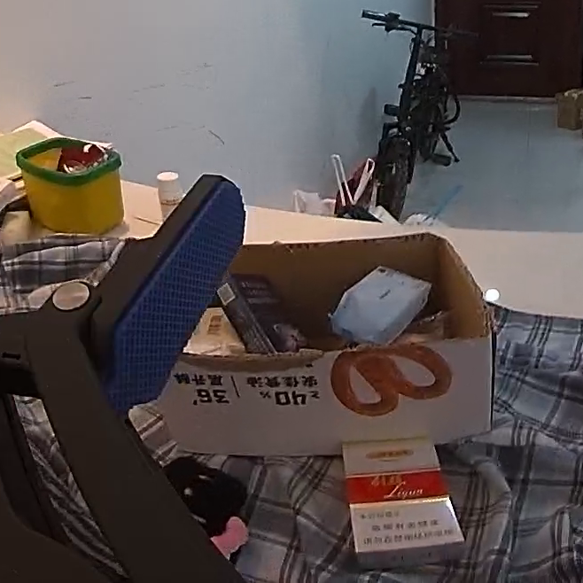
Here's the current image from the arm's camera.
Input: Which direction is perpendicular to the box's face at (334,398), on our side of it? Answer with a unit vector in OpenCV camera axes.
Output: x=-0.09, y=0.52, z=-0.85
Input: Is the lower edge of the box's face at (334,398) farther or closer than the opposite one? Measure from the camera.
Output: Farther.
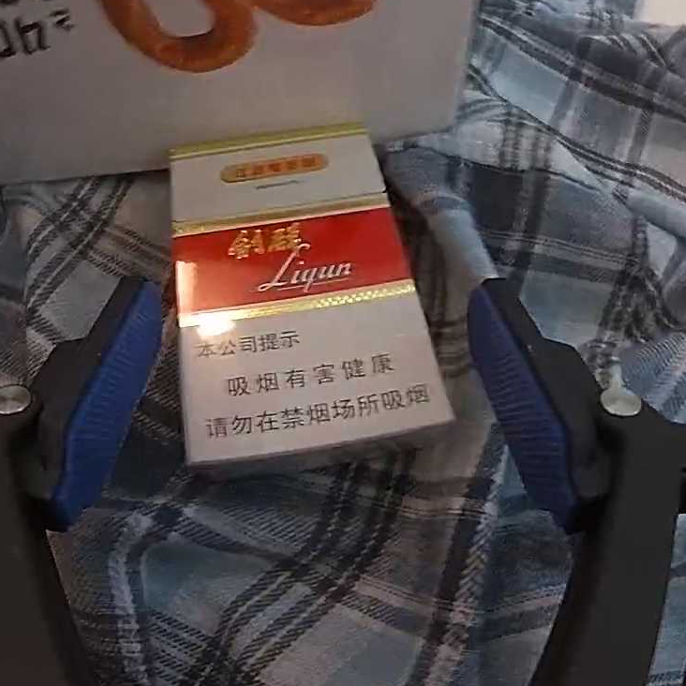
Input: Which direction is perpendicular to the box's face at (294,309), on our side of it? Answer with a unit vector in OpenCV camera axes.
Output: x=-0.01, y=-0.37, z=-0.93
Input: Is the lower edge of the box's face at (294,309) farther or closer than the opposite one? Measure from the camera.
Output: Closer.
